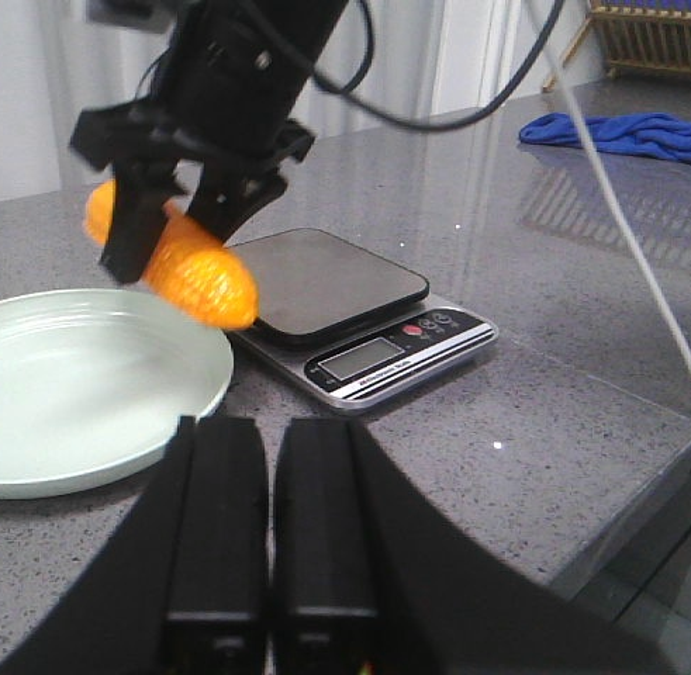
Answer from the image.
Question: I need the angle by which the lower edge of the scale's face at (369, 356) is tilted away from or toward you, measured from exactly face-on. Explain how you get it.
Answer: Normal (right, down, forward): [0.08, -0.84, -0.54]
Result: 56 degrees toward

